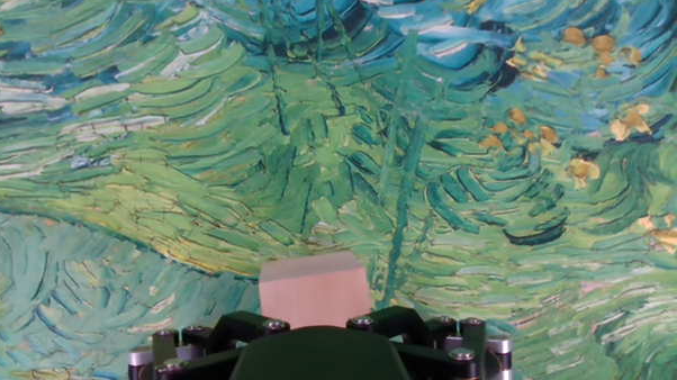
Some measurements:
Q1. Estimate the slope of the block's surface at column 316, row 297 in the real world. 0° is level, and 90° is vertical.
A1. 2 degrees

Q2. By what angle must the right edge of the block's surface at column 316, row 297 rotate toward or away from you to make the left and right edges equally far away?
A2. turn it toward me by 3 degrees

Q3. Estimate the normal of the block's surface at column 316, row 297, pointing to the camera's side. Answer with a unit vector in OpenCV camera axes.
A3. x=0.10, y=0.01, z=-1.00

